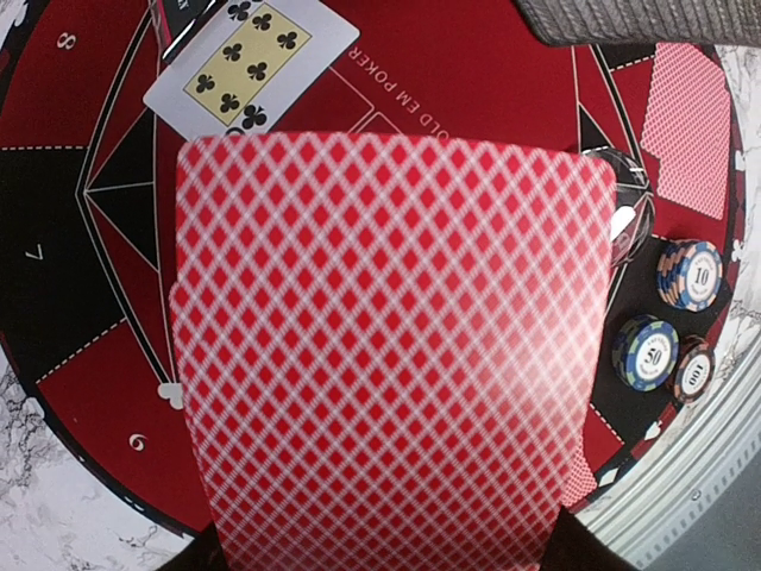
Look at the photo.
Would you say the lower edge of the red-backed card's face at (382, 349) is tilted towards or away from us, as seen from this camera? away from us
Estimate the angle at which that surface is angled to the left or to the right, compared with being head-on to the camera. to the right by 4 deg
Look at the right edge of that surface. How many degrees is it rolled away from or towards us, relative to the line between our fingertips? away from us by 5 deg
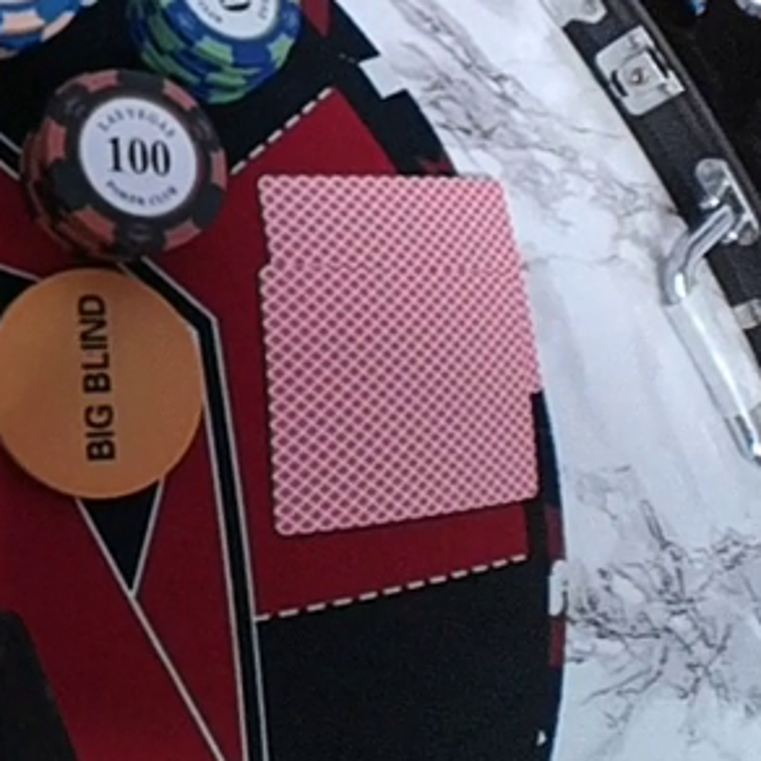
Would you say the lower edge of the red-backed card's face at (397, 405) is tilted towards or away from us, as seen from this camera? towards us
